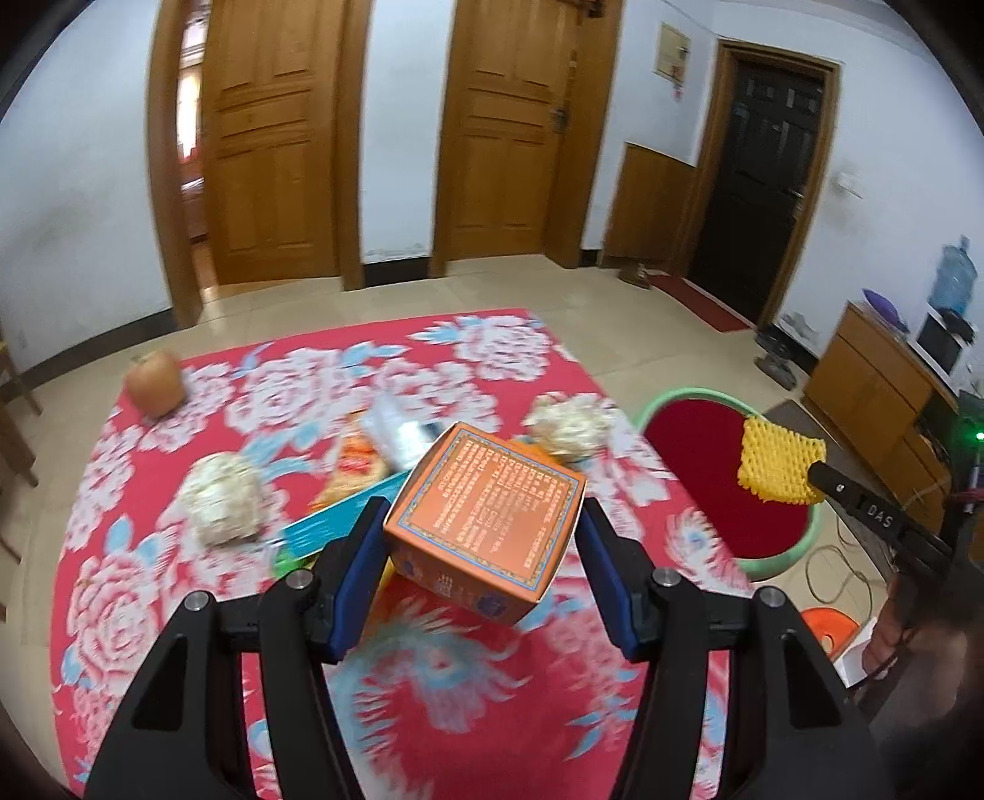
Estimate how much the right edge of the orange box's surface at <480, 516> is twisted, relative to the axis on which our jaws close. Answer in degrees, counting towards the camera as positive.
-5
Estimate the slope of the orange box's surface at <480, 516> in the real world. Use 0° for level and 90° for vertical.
9°
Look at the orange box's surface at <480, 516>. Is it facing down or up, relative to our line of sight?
Up
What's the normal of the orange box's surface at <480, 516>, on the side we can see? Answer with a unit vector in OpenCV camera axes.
[0.11, -0.67, -0.74]
